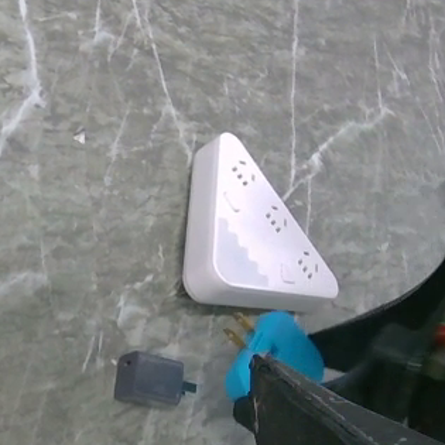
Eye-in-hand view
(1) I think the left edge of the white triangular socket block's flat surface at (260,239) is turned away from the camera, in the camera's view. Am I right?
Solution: No
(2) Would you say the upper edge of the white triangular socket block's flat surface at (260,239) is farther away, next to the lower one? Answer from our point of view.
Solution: Yes
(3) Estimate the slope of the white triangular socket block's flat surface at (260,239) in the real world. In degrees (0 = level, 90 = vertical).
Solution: 11 degrees
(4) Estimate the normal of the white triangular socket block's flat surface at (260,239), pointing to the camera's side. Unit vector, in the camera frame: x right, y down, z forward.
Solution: (0.69, -0.44, -0.58)
